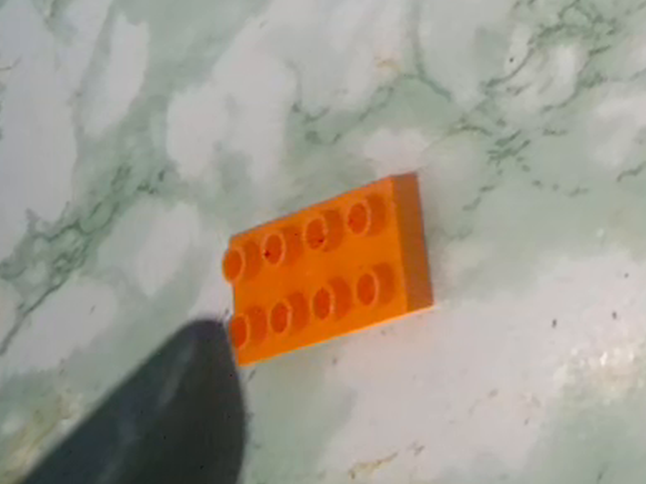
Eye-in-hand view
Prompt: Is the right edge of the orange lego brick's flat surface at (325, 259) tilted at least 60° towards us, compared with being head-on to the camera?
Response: no

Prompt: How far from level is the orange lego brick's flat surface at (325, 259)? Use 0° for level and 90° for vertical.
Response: 2°

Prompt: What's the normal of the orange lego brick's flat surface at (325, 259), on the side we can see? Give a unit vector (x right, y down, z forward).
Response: (-0.69, 0.10, -0.72)

